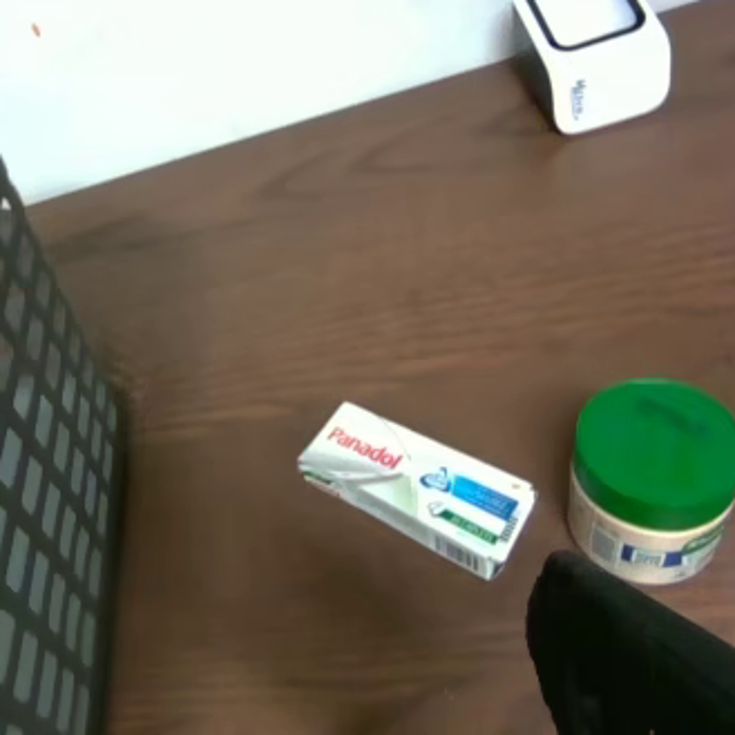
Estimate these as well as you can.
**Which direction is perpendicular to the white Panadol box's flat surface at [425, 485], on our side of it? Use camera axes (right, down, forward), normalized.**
[-0.18, -0.63, -0.76]

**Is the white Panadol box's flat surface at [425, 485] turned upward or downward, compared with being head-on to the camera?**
up

